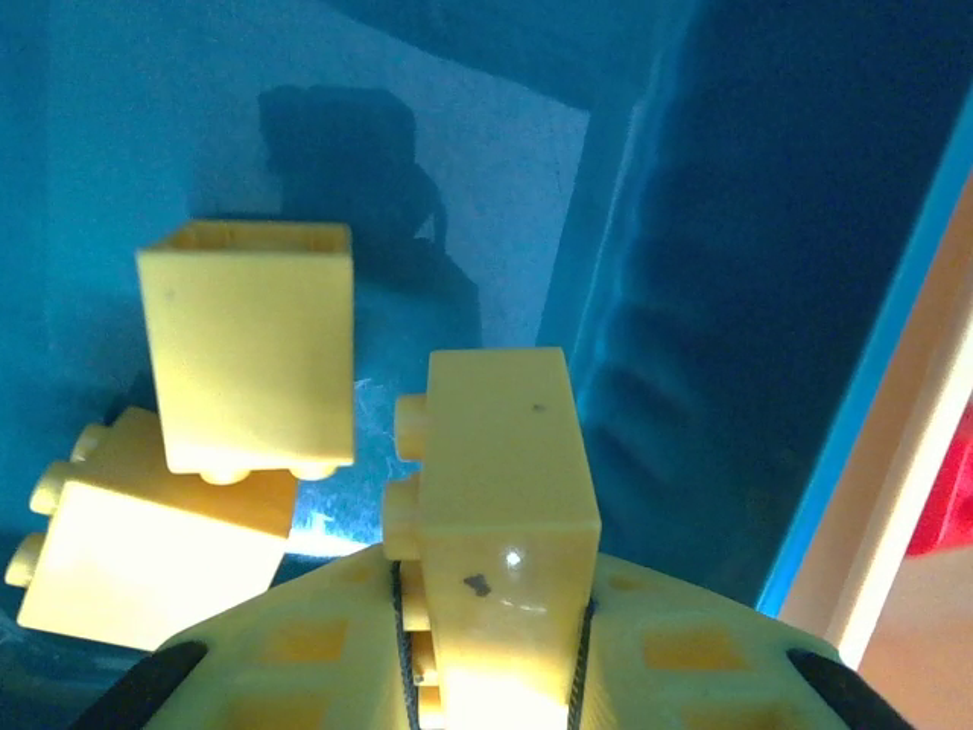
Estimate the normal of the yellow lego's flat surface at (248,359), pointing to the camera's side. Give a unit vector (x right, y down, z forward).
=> (0.18, 0.36, -0.92)
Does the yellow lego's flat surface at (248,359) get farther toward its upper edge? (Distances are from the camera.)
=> No.
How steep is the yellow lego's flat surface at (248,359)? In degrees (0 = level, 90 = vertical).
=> 2 degrees.
